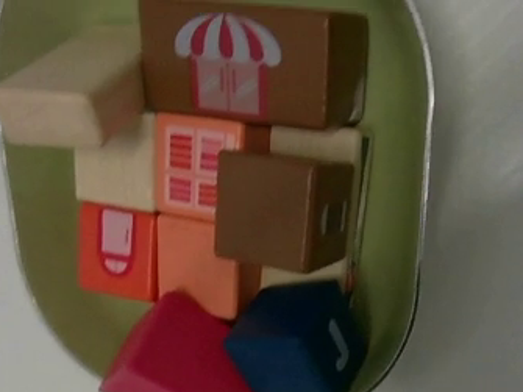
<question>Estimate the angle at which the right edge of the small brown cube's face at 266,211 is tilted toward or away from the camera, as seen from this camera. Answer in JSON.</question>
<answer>{"direction": "toward", "degrees": 28}</answer>
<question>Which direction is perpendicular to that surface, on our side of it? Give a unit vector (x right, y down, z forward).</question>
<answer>x=-0.47, y=0.03, z=-0.88</answer>
